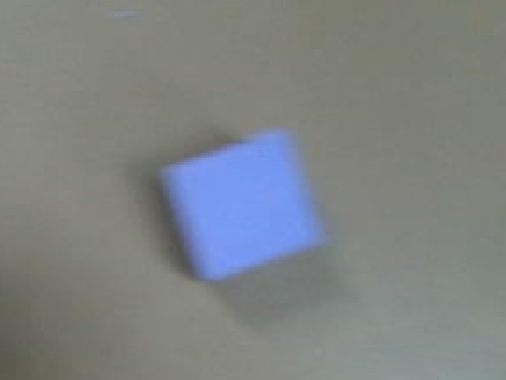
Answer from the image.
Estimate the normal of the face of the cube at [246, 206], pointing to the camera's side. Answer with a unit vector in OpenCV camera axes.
x=0.08, y=-0.16, z=-0.98
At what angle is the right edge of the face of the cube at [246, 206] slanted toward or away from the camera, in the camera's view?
Away from the camera by 4 degrees.
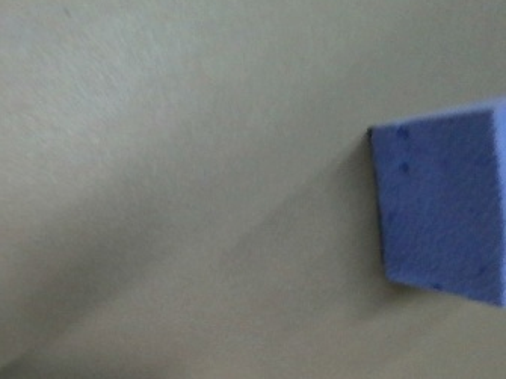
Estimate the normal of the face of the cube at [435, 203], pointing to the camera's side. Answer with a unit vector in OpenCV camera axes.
x=-0.90, y=0.20, z=-0.39
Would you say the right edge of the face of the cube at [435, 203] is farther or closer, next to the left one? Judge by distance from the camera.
Closer.
